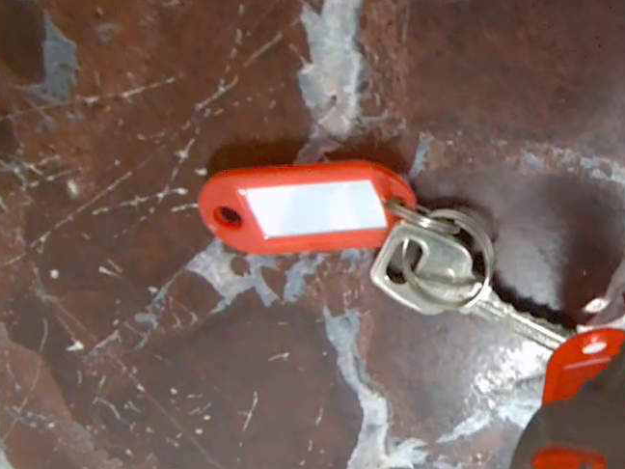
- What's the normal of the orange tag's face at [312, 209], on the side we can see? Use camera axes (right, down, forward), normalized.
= (-0.36, 0.51, -0.78)
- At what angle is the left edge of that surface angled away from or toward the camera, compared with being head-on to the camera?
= away by 25°
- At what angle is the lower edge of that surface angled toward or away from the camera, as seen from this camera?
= away by 31°
